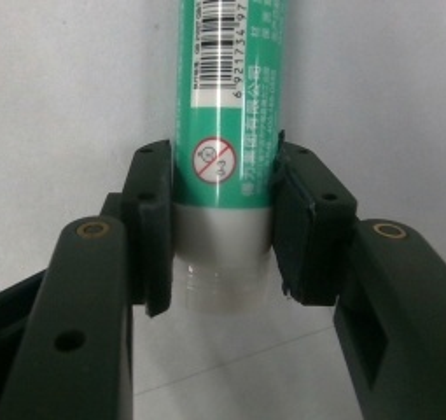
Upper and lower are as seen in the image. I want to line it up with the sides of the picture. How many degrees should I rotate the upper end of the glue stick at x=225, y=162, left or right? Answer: turn it 2° left
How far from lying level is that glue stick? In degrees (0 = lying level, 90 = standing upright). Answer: 6°
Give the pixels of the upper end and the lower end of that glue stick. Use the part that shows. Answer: x=231, y=0 and x=219, y=310
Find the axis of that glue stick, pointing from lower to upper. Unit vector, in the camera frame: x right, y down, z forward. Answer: (0.04, -1.00, -0.08)
